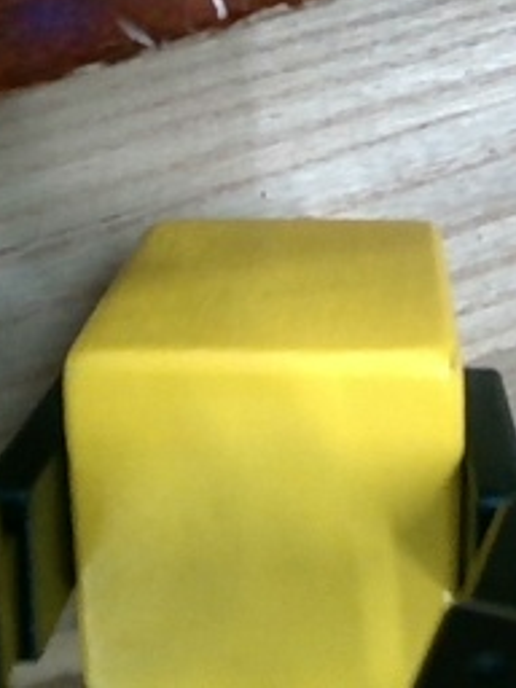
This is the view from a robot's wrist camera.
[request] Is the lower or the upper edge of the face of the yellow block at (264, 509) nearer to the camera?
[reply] Upper.
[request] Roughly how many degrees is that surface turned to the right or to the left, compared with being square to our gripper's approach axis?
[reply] 1° left.
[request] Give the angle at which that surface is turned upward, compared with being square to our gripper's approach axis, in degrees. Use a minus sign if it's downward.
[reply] -1
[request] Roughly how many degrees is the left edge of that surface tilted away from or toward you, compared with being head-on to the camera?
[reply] 5° away.
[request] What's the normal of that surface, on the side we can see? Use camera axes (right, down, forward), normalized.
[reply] (-0.09, 0.41, -0.91)
